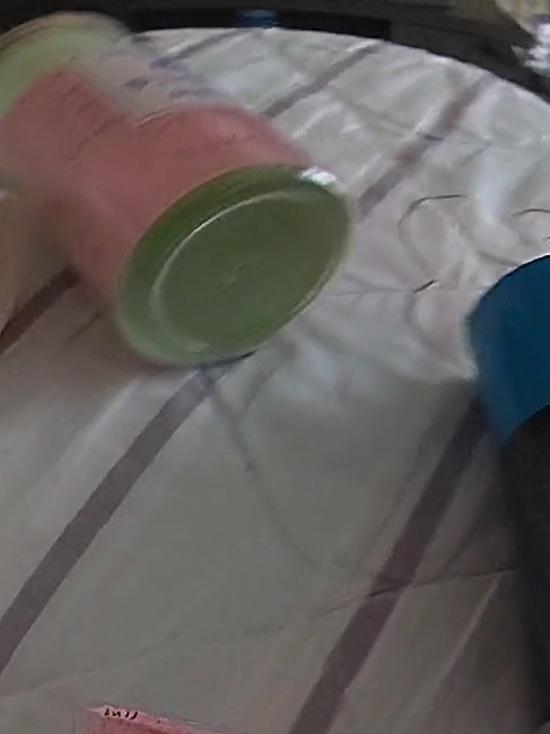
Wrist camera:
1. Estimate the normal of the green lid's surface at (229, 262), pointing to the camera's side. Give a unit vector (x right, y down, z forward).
(0.52, 0.67, -0.54)
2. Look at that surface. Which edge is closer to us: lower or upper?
Upper
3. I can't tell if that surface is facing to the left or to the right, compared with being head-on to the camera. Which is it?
Right
